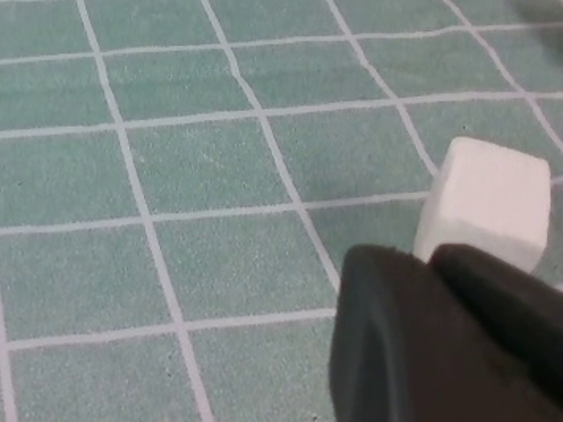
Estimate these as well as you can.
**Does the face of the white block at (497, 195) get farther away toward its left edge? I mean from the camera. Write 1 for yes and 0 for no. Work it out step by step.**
Normal (right, down, forward): [0.14, -0.66, -0.74]
Result: 0

